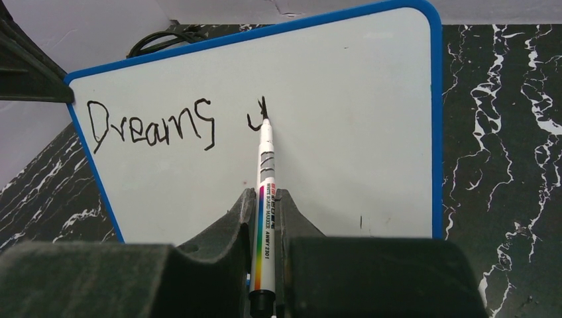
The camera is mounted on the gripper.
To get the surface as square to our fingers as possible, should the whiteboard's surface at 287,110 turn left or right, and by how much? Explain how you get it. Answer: Normal (right, down, forward): x=-0.29, y=0.33, z=-0.90
Fingers: x=-0.01, y=-0.76, z=0.65
Result: Turn it right by 20 deg.
